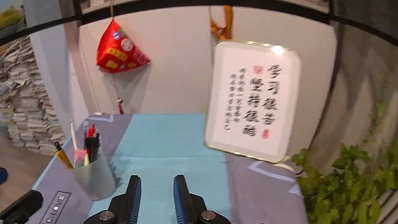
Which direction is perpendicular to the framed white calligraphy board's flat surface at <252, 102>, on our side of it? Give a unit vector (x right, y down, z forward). (-0.29, 0.07, -0.95)
